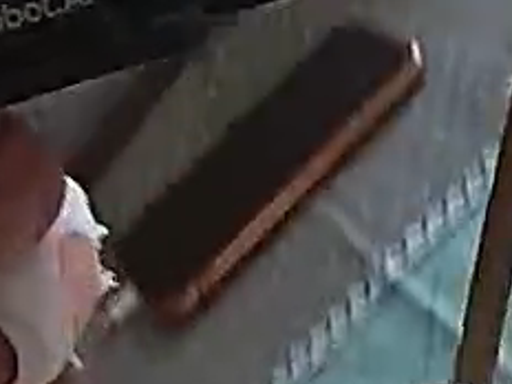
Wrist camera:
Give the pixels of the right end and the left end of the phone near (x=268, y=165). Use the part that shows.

(x=407, y=34) and (x=133, y=297)

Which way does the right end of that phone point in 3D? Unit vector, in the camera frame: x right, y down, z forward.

[0.74, -0.68, -0.01]

